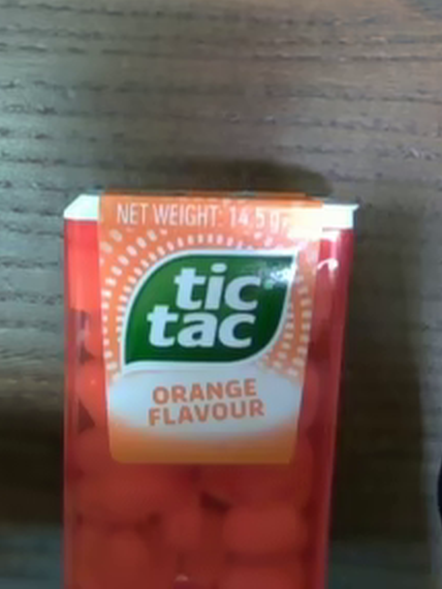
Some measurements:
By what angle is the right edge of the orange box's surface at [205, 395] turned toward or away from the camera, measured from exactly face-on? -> away from the camera by 3 degrees
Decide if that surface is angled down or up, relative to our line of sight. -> down
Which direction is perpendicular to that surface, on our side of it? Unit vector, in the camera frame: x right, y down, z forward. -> (0.08, 0.25, -0.97)
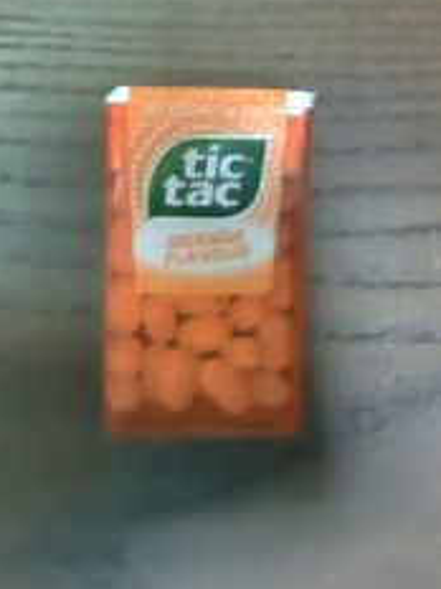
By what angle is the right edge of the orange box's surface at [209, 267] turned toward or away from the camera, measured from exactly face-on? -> away from the camera by 9 degrees
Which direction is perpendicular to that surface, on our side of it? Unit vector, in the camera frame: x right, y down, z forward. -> (0.17, 0.24, -0.96)
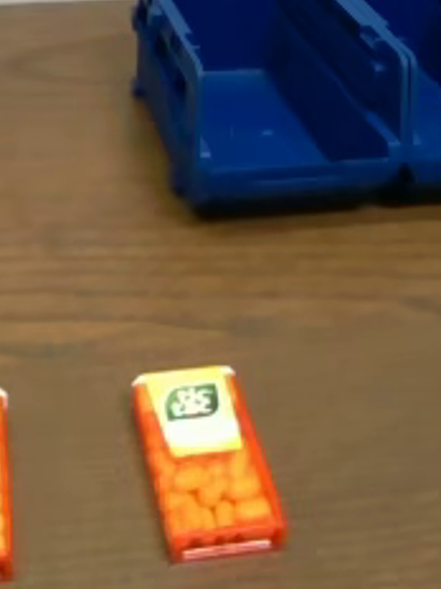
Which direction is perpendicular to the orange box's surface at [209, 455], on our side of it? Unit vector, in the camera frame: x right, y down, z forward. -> (0.10, -0.67, -0.73)
